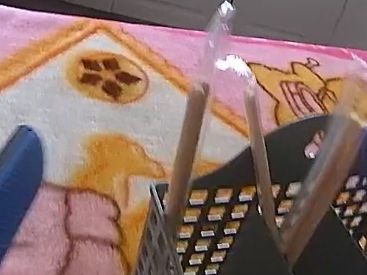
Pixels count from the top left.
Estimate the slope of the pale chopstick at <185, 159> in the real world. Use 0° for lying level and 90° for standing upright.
80 degrees
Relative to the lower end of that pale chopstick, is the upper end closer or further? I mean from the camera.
Closer
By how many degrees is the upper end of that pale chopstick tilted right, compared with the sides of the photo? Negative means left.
11
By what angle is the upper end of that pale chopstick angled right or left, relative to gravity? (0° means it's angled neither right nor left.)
7 degrees left
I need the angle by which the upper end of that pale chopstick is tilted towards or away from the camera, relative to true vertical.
7 degrees away
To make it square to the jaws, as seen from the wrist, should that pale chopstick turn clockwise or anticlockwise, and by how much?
Turn it 9 degrees anticlockwise
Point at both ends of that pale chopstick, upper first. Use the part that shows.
<200, 81> and <169, 235>
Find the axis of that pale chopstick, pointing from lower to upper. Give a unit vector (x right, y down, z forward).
[0.16, -0.84, -0.52]
